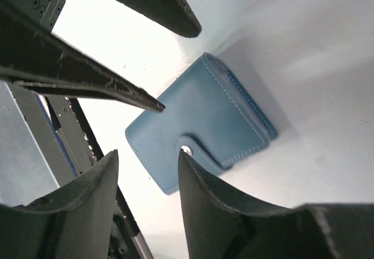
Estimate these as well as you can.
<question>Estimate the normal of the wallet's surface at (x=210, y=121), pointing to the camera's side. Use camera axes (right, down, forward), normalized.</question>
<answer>(-0.44, 0.28, -0.85)</answer>
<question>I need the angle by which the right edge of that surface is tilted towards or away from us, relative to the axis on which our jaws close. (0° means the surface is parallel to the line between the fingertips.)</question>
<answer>35 degrees towards us.</answer>
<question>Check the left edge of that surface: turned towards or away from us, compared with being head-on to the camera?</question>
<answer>Away from us.</answer>
